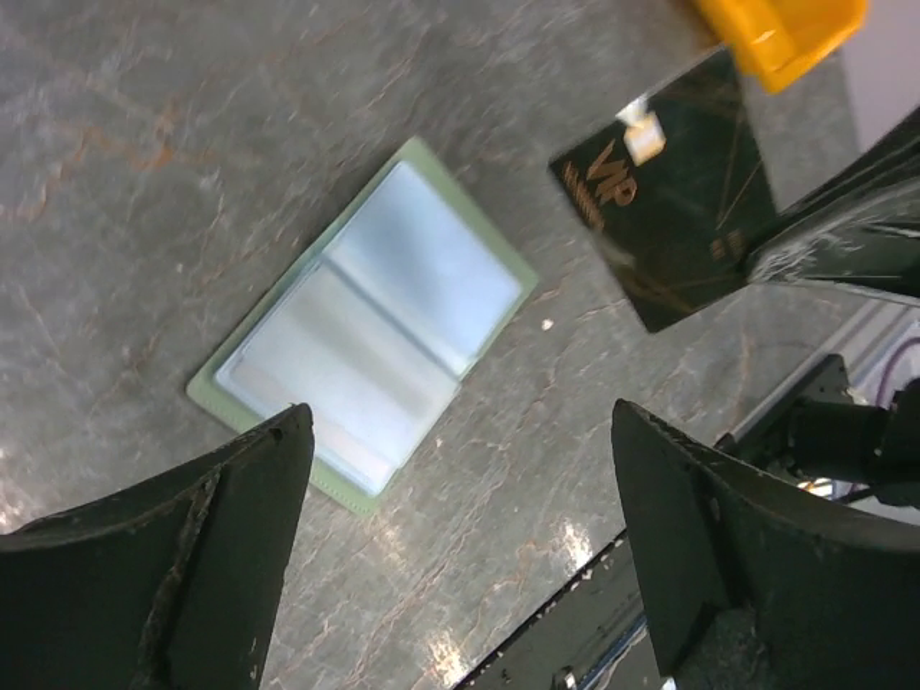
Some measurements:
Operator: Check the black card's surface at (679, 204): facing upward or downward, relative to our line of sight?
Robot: Down.
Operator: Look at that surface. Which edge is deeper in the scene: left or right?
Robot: Right.
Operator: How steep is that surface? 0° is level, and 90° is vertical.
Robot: 48°.
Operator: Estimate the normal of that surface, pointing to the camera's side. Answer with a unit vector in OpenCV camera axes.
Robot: x=0.10, y=0.66, z=-0.74
